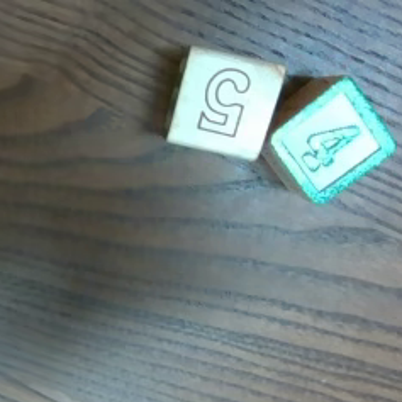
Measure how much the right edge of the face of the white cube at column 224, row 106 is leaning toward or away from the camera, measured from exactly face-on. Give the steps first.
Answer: Normal (right, down, forward): (0.11, 0.22, -0.97)
Result: away from the camera by 8°
